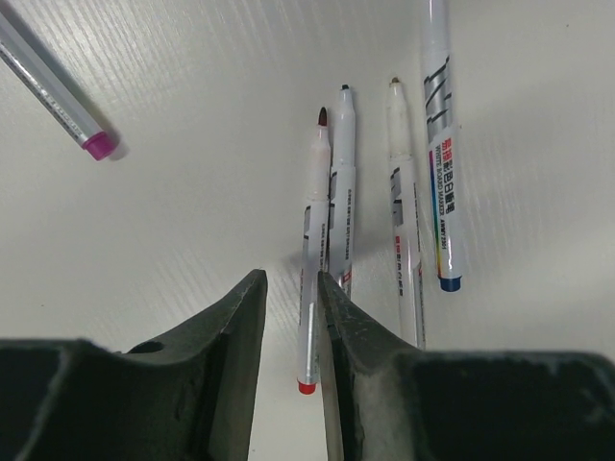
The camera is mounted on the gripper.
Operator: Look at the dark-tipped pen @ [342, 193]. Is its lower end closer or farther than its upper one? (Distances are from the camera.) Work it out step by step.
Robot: Ends: lower [339, 295]; upper [346, 84]
Axis, upper to lower (right, down, forward): [-0.01, 0.96, 0.26]
Result: Farther.
